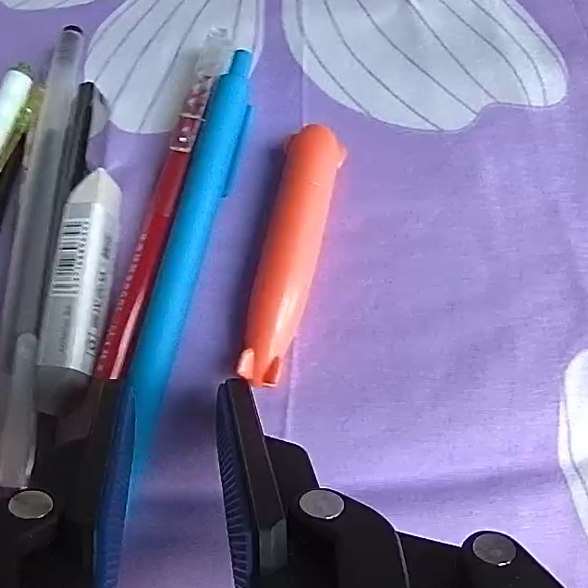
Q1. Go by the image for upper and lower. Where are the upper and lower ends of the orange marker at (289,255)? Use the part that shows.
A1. (320,124) and (253,386)

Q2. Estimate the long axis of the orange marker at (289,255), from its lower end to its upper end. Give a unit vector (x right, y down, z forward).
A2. (0.24, -0.94, 0.24)

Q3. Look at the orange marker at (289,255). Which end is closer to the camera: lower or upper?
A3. Lower

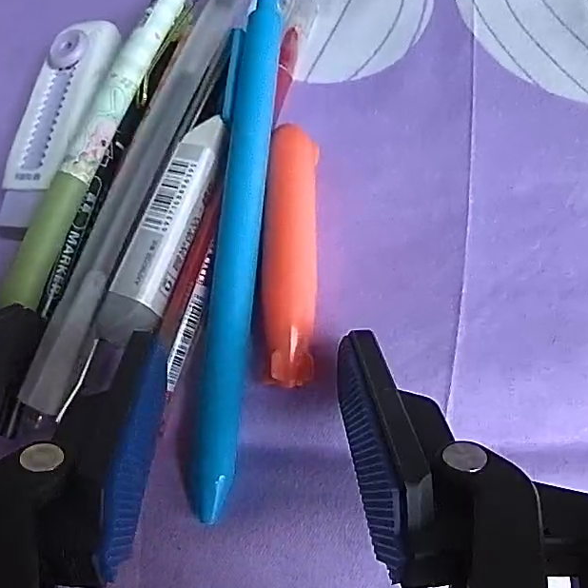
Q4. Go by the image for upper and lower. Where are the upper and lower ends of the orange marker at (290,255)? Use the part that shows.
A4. (293,124) and (286,386)

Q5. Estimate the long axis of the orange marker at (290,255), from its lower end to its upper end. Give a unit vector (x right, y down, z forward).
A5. (0.02, -0.96, 0.27)

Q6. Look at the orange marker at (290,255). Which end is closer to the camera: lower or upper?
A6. Lower

